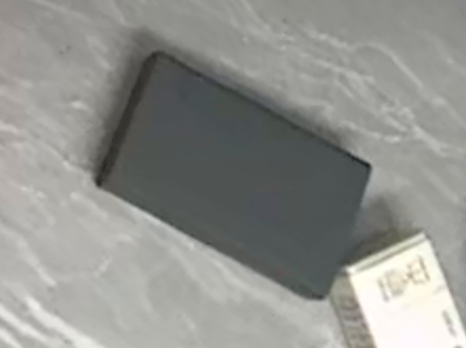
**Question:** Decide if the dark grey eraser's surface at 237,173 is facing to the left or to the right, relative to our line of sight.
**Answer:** To the right

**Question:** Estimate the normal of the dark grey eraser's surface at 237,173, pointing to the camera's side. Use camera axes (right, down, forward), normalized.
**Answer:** (0.35, -0.06, -0.94)

